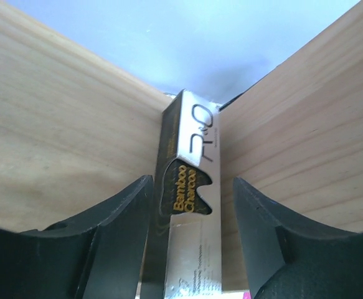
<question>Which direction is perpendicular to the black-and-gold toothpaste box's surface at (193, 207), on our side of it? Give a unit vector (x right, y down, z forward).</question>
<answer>(0.53, -0.43, -0.73)</answer>
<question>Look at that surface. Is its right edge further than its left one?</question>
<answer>Yes</answer>
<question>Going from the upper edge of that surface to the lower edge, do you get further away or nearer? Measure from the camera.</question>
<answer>Nearer</answer>
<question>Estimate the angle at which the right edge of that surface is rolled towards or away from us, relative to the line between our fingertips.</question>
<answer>34° away from us</answer>
